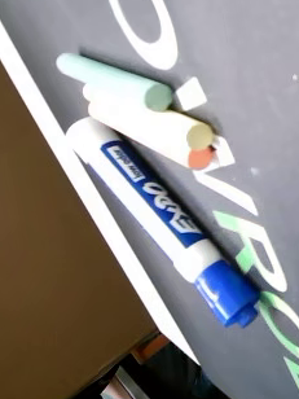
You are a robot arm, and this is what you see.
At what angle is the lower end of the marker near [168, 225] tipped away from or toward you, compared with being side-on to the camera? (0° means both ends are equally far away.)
Toward by 24°.

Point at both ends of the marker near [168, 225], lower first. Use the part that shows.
[250, 321] and [79, 120]

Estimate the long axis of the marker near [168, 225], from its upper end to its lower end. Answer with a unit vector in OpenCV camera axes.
(0.55, 0.71, -0.44)

